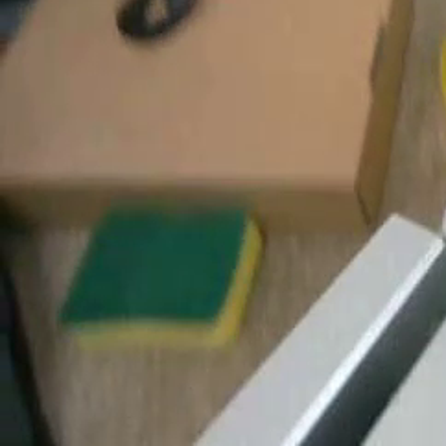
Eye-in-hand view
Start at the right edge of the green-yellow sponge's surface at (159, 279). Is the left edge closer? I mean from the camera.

no

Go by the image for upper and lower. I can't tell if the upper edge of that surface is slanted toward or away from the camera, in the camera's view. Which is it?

away

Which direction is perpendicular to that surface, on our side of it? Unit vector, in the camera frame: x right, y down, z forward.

x=-0.38, y=-0.42, z=-0.82

